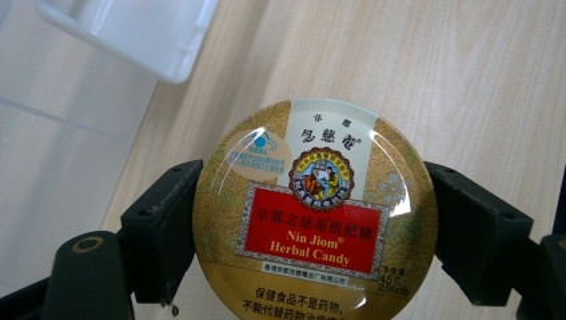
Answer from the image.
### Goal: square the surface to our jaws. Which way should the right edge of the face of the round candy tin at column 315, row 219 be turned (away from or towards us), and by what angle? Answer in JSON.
{"turn": "away", "degrees": 3}

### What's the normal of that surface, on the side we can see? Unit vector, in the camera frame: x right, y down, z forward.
x=-0.04, y=-0.06, z=-1.00

